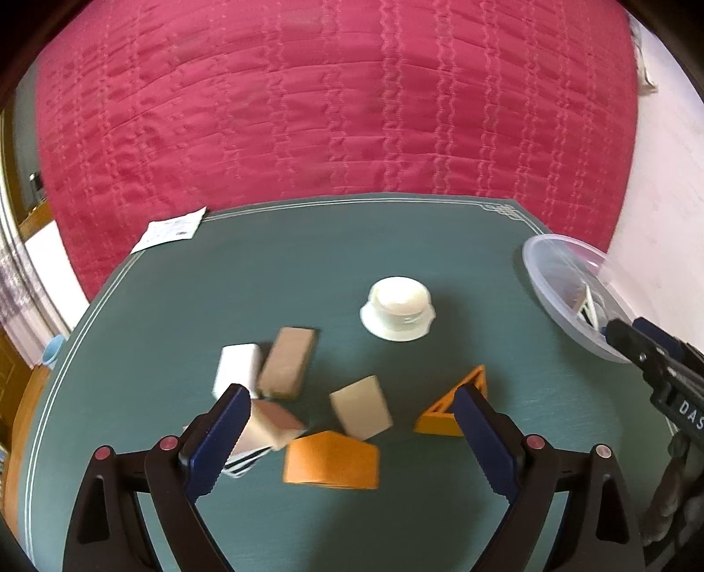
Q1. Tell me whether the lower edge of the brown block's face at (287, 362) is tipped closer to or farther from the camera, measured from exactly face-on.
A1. Closer to the camera

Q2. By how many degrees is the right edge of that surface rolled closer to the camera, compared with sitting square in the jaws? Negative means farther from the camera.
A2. 1

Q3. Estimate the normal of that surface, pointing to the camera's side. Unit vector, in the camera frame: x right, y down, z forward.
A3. [-0.02, -0.78, -0.63]

